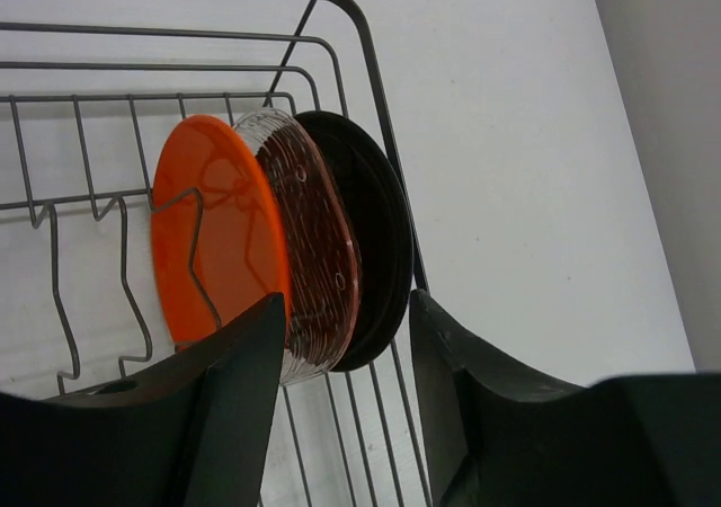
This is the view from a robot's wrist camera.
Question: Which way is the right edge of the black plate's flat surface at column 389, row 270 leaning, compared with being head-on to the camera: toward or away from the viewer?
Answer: toward the viewer

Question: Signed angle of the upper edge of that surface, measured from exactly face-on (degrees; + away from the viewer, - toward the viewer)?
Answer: -6

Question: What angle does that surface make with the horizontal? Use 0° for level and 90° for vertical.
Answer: 56°

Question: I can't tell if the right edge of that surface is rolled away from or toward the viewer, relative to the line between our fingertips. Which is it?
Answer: toward the viewer

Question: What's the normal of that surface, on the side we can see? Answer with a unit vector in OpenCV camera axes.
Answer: (-0.50, 0.06, -0.86)

